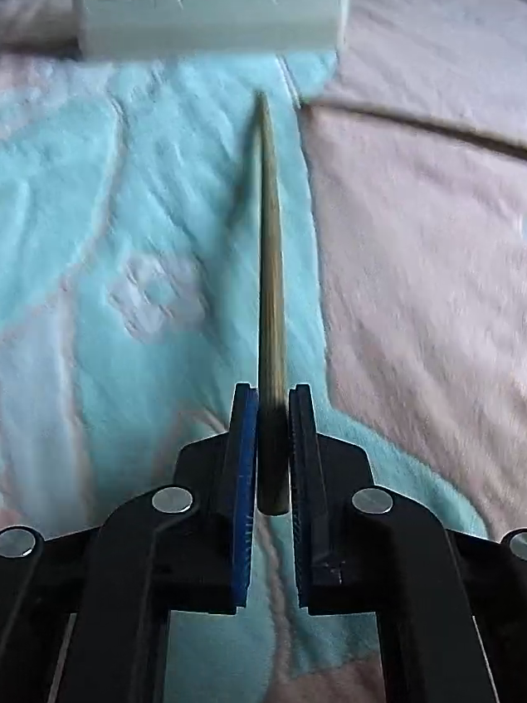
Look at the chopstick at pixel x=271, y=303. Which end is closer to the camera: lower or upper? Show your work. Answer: Ends: upper x=267, y=90; lower x=275, y=515
Axis, lower to upper (right, down, forward): (0.00, -0.76, 0.65)
Result: Lower.
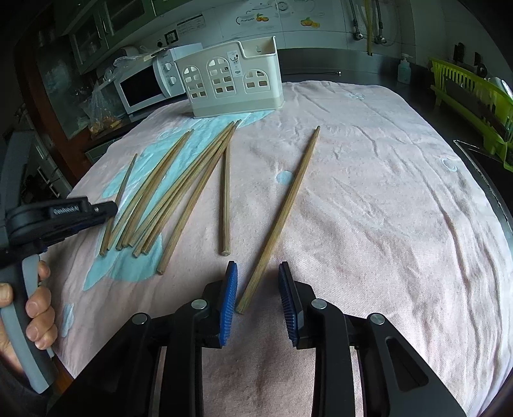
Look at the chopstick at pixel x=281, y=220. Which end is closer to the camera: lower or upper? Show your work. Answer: Ends: upper x=318, y=126; lower x=239, y=313
Axis, lower to upper (right, down, forward): (0.39, -0.73, 0.56)
Result: Lower.
